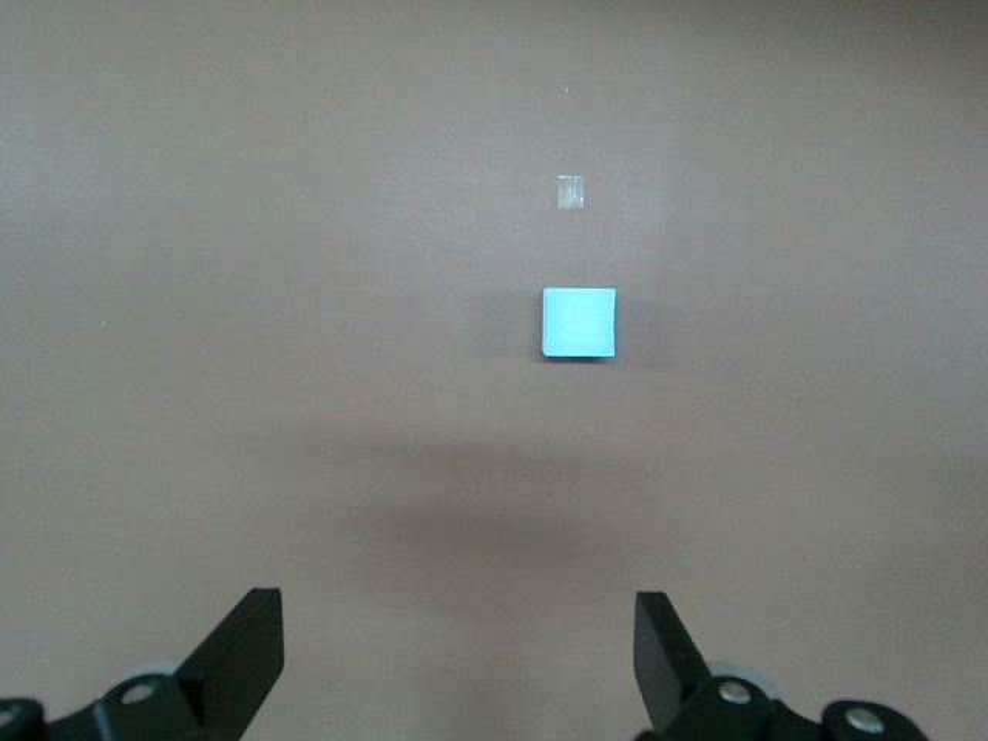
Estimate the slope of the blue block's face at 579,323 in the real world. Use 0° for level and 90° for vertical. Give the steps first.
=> Normal (right, down, forward): x=-0.02, y=0.04, z=-1.00
Up: x=-0.03, y=0.10, z=-0.99
Result: 3 deg
